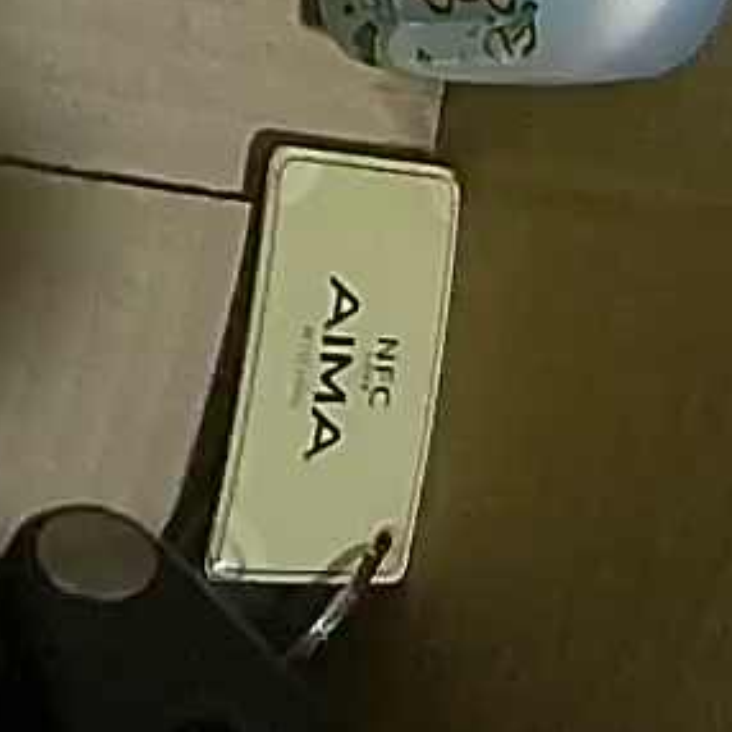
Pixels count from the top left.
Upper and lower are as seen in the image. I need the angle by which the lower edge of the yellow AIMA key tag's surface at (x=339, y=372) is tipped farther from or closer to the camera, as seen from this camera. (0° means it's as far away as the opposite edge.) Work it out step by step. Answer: Normal (right, down, forward): (0.53, 0.03, -0.85)
Result: 2 deg farther from the camera.
